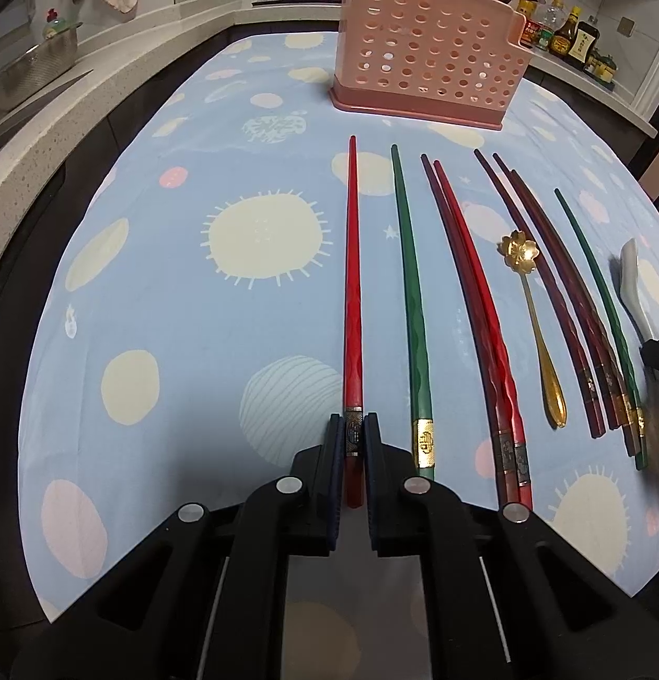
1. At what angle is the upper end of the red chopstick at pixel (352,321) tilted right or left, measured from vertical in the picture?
0°
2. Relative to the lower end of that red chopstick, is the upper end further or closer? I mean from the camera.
Further
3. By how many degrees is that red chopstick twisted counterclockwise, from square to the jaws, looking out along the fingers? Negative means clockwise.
0
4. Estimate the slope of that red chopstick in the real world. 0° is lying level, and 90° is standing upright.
1°
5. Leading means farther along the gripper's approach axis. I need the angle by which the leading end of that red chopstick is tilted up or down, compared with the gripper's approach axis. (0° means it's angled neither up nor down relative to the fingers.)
Up by 50°
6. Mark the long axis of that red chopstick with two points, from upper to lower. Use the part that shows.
(352,135) and (353,507)
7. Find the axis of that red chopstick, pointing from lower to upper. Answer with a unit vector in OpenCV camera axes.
[0.03, -0.91, 0.42]
